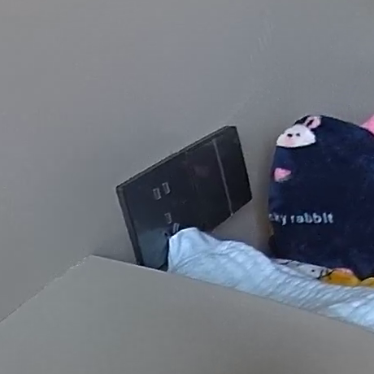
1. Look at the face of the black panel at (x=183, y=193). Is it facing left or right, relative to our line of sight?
right
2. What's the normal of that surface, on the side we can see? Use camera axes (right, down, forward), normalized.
x=0.76, y=0.05, z=-0.65
